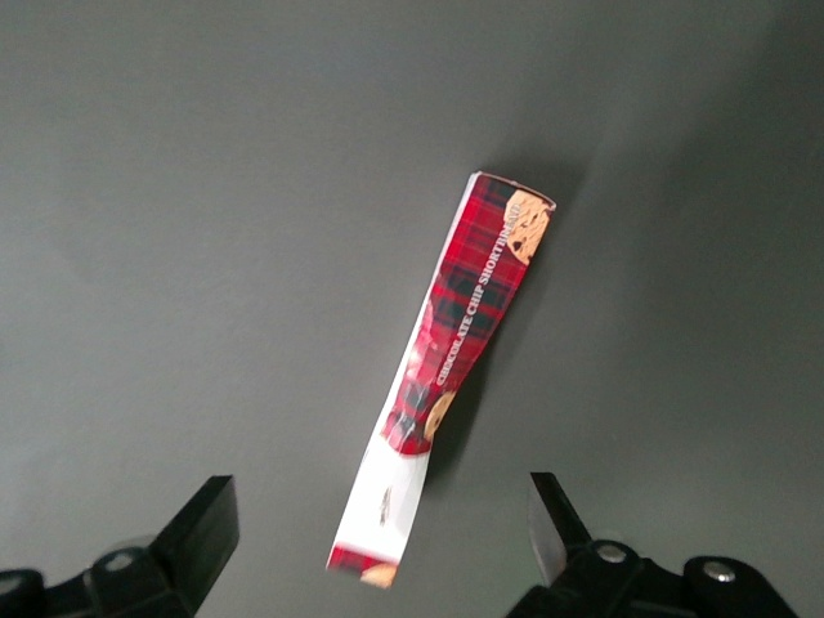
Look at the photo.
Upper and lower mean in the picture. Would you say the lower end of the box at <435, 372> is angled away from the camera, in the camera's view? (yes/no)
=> Yes.
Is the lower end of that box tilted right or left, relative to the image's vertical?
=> Left.
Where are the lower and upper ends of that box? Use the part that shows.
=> <351, 578> and <513, 180>
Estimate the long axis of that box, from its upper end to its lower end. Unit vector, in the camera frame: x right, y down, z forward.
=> (-0.34, 0.91, 0.24)
